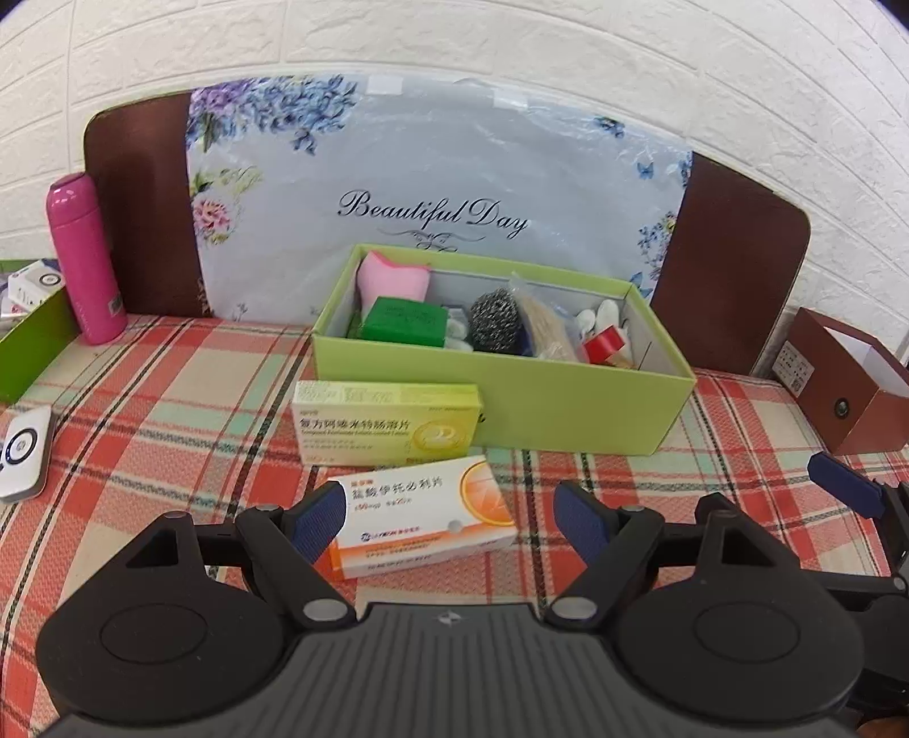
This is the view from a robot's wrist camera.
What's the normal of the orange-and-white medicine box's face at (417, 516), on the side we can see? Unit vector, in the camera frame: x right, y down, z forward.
(0.14, -0.75, -0.65)
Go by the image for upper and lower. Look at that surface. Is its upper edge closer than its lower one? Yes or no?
No.
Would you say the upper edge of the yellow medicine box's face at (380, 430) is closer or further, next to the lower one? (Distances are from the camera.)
Closer.
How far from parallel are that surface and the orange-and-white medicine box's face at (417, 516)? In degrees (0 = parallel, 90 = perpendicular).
88 degrees.
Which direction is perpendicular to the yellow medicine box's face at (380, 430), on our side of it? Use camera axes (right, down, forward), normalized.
(0.13, 0.64, -0.76)
